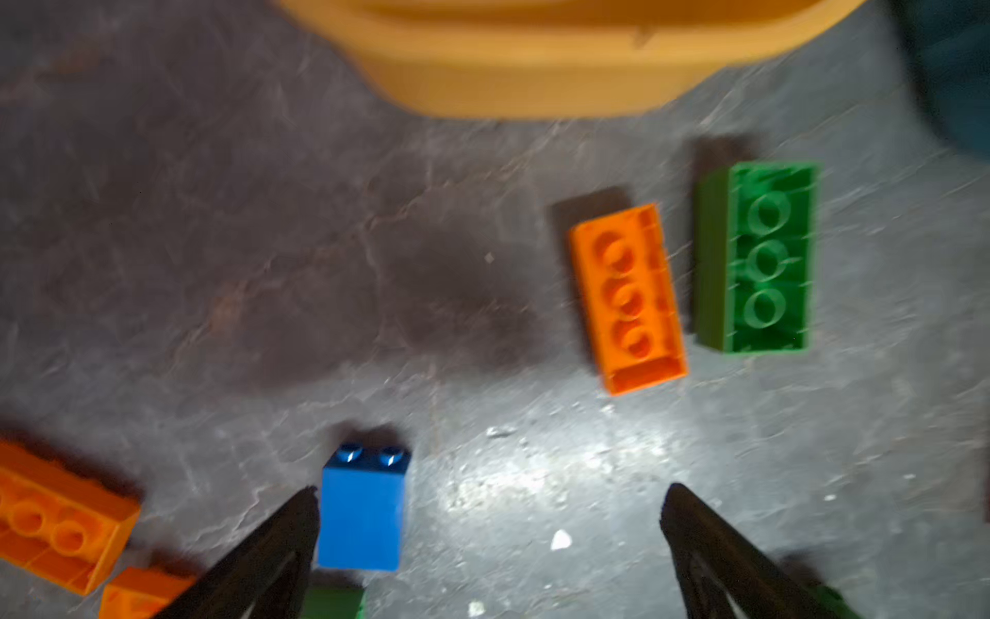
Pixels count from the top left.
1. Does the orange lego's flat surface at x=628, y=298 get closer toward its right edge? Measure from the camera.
No.
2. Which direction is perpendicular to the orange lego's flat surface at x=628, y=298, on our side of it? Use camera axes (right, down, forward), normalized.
(0.10, 0.11, -0.99)
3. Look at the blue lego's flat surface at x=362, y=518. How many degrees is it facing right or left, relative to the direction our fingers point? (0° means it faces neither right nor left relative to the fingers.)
2 degrees right.
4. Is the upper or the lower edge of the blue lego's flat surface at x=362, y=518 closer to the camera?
Upper.
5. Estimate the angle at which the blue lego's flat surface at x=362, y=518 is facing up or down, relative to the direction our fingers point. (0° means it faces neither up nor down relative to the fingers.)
20 degrees up.
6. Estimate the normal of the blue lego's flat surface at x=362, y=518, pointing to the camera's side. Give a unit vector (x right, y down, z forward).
(0.05, 0.12, -0.99)
